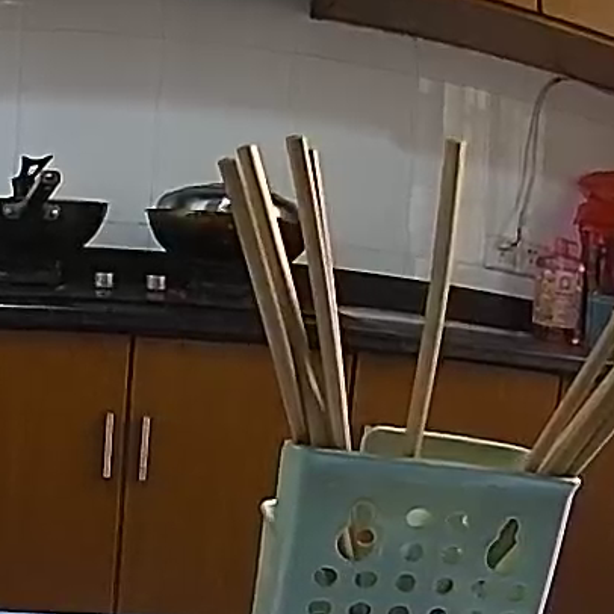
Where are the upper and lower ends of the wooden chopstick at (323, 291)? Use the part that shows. (301, 134) and (340, 449)
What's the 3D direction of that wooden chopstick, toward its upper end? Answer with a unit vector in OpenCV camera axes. x=-0.10, y=-0.92, z=-0.38
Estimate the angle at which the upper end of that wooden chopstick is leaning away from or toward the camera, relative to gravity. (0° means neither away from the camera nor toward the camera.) 21° toward
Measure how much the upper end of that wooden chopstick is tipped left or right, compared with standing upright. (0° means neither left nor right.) 12° left
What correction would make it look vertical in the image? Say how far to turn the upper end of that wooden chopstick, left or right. turn it 7° right
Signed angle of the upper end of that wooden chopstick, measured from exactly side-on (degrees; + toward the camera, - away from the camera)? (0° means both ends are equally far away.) 22
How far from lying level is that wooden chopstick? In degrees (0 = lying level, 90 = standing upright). 66°
